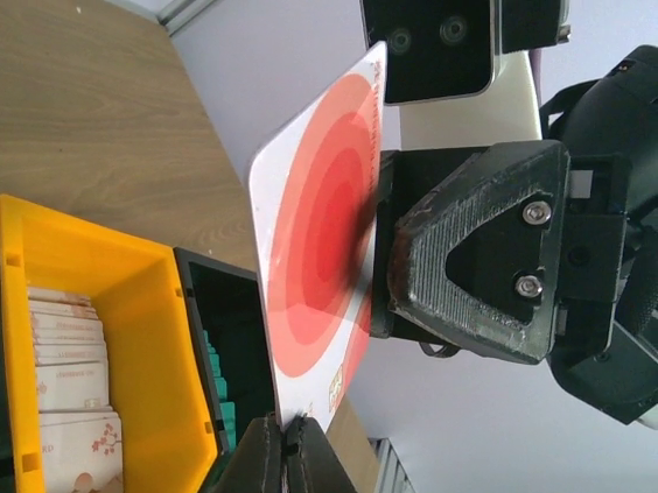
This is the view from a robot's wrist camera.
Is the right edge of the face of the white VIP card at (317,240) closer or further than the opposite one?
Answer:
Further.
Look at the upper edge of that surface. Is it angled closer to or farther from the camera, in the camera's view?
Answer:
Closer.
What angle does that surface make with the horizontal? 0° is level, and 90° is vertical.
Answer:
34°.
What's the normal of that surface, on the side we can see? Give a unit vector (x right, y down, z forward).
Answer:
[0.92, 0.19, -0.33]
